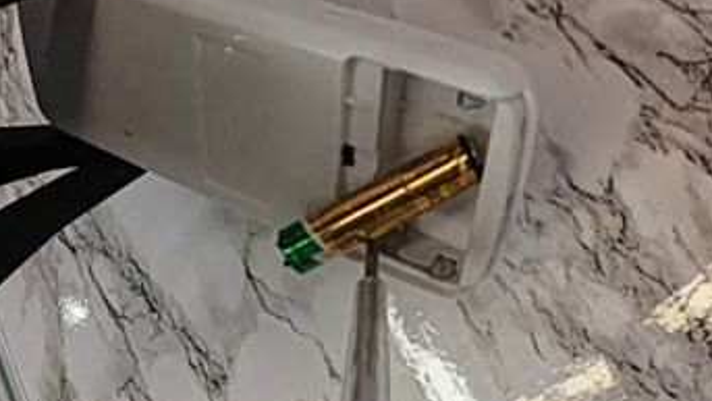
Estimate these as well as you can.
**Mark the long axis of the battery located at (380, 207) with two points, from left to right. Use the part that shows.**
(282, 256) and (478, 156)

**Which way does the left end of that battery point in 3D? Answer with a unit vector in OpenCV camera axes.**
(-0.86, 0.44, 0.25)

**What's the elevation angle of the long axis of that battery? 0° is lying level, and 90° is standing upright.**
13 deg

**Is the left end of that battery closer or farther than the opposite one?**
farther

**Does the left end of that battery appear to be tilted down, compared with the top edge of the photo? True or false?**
true

